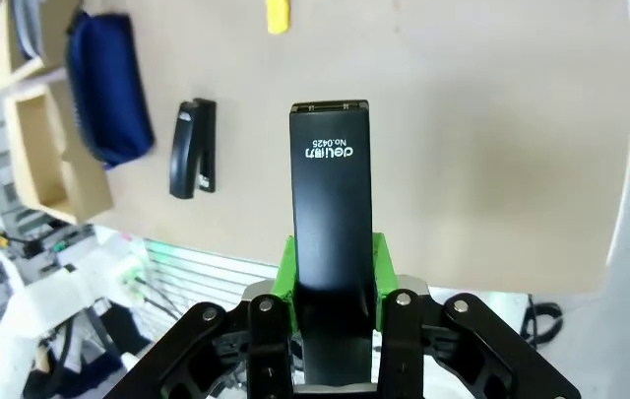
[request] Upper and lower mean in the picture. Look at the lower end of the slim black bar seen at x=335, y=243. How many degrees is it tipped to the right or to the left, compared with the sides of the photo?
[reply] to the right by 1°
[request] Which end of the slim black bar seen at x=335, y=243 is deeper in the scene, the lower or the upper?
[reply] the lower end
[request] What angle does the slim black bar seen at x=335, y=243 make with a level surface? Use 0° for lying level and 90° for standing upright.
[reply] 16°
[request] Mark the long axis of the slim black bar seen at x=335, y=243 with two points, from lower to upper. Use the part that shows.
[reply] x=336, y=384 and x=331, y=101
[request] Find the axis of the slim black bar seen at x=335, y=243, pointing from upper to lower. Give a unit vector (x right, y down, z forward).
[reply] (0.03, 0.99, 0.11)
